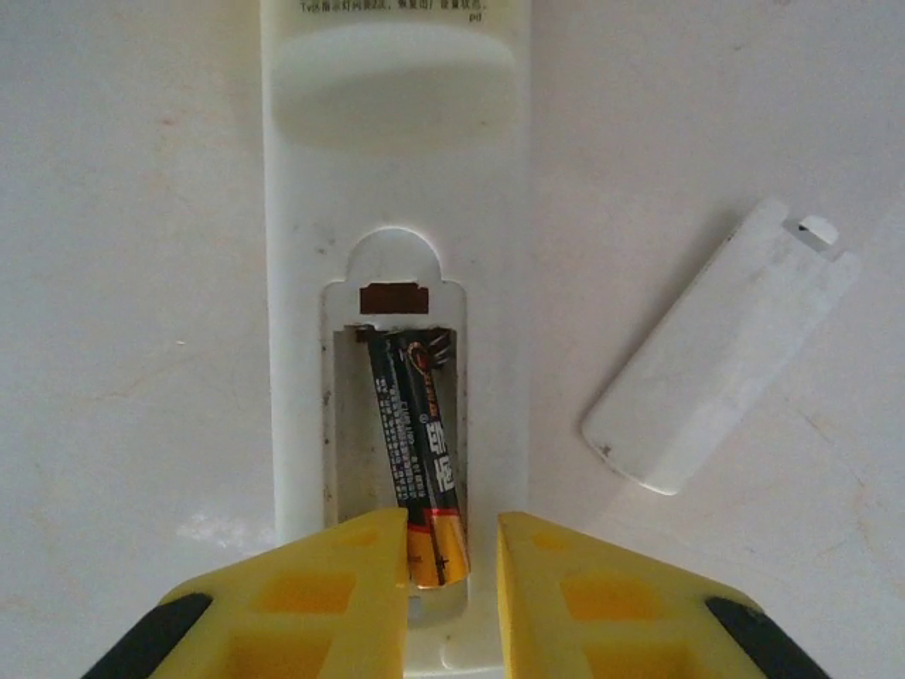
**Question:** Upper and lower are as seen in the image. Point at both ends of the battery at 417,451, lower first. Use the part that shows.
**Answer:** 443,585 and 393,327

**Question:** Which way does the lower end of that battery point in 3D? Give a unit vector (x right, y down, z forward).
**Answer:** [0.19, 0.98, 0.00]

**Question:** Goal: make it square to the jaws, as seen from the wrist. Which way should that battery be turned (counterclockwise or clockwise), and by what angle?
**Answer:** Turn it 13° clockwise

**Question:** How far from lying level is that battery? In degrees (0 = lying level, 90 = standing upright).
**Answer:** 5°

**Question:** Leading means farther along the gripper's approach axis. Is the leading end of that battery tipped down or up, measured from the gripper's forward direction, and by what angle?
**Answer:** 63° up

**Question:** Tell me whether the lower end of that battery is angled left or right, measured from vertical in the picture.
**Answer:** Right

